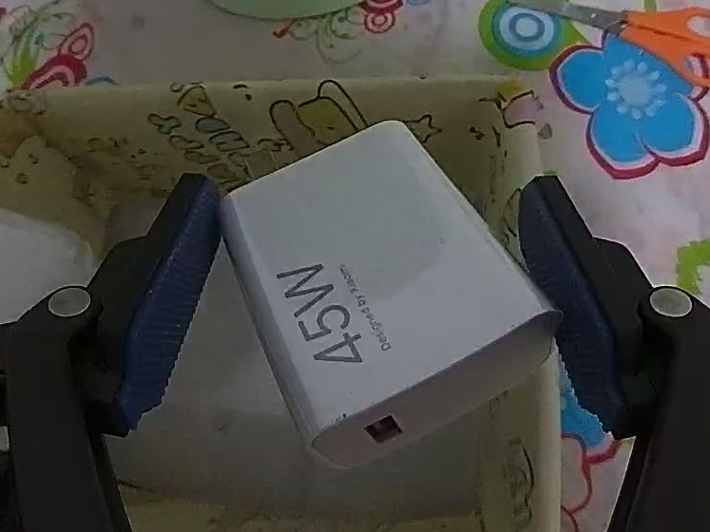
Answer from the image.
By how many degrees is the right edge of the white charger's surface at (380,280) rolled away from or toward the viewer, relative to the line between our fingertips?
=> Toward by 10 degrees
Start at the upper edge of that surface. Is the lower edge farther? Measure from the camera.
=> No
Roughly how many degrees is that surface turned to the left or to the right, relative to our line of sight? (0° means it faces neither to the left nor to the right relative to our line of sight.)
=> Left by 10 degrees
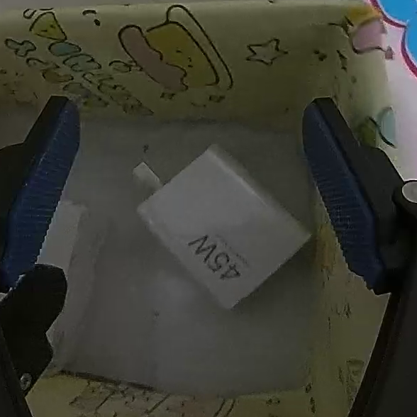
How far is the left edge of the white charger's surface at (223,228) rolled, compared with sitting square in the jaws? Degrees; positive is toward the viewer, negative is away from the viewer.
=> -9
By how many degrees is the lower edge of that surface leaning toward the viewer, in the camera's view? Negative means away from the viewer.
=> 1
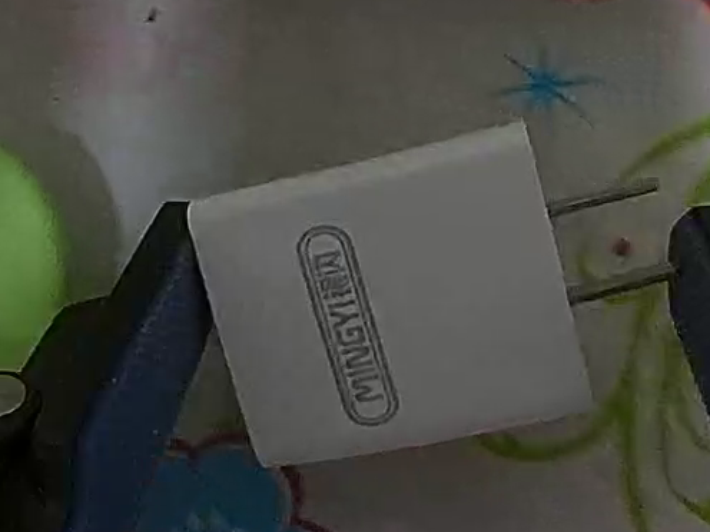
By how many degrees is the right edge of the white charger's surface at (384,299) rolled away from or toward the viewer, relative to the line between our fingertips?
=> Toward by 3 degrees
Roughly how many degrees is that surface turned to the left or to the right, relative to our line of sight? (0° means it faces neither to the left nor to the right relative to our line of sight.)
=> Left by 6 degrees
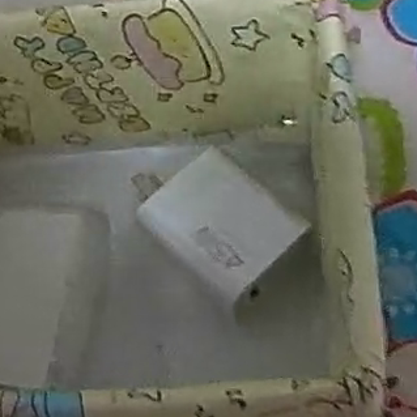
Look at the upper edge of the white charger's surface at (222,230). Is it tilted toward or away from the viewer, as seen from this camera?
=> Away
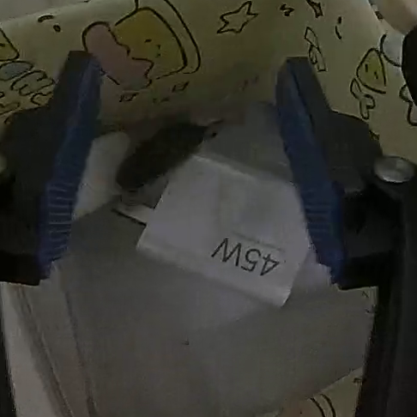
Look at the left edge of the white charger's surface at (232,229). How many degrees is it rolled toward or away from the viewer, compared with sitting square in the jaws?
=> Toward by 1 degree
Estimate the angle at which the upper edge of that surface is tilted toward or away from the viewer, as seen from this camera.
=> Away by 3 degrees
